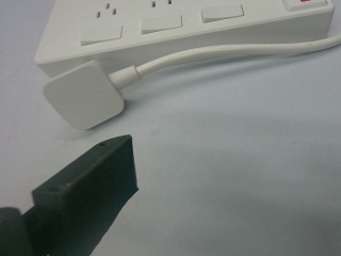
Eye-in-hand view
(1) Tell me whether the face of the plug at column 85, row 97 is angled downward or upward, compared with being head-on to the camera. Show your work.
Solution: Normal (right, down, forward): [0.19, 0.46, -0.87]
Result: Down
